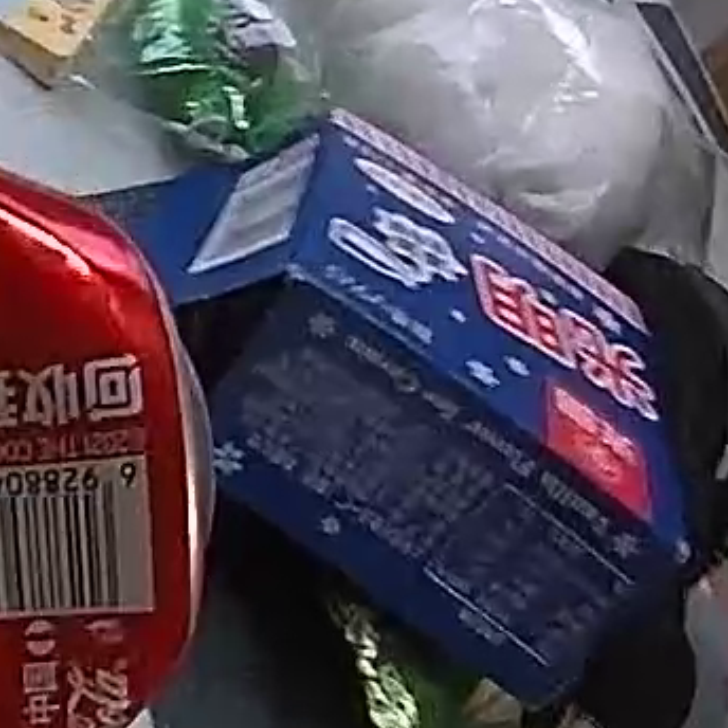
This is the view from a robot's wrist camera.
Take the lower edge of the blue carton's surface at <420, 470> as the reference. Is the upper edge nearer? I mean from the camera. yes
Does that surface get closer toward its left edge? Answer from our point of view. no
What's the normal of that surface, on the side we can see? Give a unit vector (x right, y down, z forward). x=-0.16, y=0.52, z=-0.84
